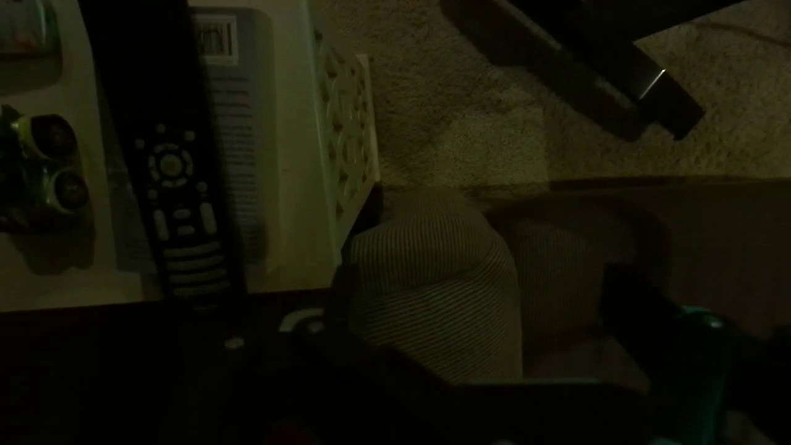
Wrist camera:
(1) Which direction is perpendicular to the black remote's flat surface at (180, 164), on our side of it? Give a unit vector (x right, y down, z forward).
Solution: [0.01, 0.19, -0.98]
